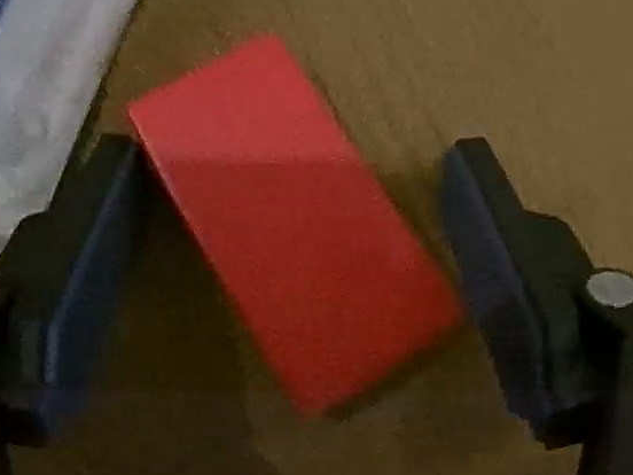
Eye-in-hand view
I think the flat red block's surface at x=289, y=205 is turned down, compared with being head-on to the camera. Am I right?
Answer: no
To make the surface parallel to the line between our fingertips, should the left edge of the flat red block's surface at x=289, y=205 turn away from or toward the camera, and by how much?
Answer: turn it 3° away from the camera
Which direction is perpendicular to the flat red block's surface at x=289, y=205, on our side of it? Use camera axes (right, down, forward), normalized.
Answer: x=0.09, y=-0.19, z=-0.98
